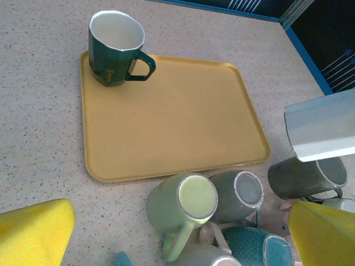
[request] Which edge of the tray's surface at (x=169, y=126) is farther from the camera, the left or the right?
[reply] The right edge.
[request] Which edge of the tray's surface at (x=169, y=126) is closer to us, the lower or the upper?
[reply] The lower edge.
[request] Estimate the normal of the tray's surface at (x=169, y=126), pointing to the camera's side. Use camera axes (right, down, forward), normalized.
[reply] (0.36, -0.43, -0.83)
